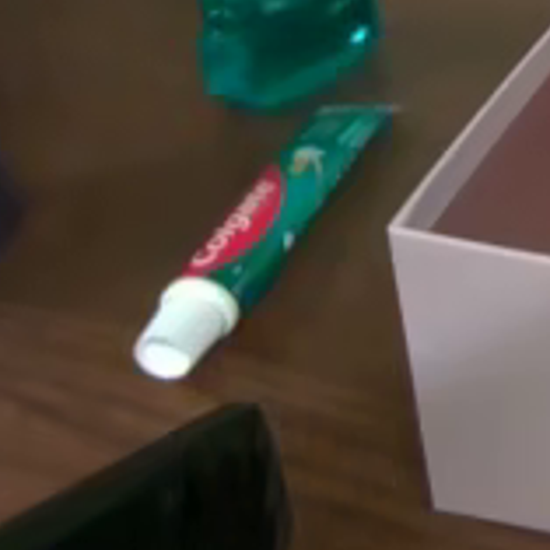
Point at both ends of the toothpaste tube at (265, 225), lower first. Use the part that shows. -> (147, 371) and (372, 93)
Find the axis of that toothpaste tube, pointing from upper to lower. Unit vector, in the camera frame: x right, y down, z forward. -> (-0.40, 0.59, -0.70)
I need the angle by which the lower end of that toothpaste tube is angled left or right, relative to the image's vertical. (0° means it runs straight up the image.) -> 39° left
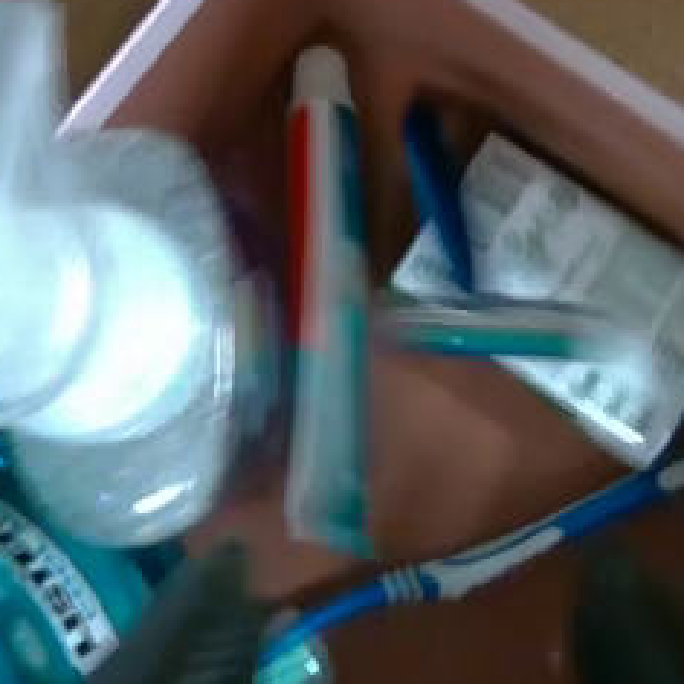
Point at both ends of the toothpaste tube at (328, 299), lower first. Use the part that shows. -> (335, 557) and (322, 47)
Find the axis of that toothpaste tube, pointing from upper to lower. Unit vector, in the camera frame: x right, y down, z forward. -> (0.03, 0.96, -0.27)
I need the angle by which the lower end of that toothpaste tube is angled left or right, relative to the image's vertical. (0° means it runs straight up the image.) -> 1° right
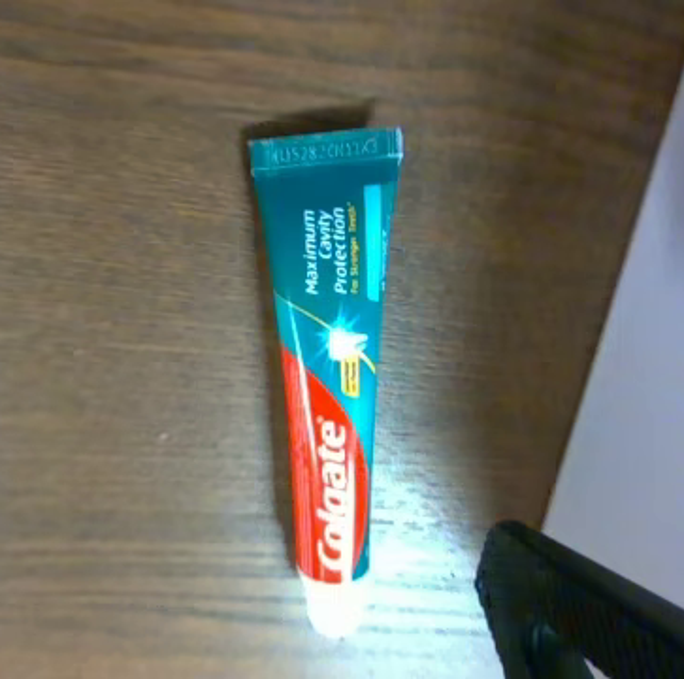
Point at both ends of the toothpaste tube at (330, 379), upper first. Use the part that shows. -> (328, 132) and (332, 636)
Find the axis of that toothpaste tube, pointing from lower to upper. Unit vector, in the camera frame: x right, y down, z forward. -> (0.00, -0.95, -0.32)
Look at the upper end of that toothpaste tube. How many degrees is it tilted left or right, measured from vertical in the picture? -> 0°
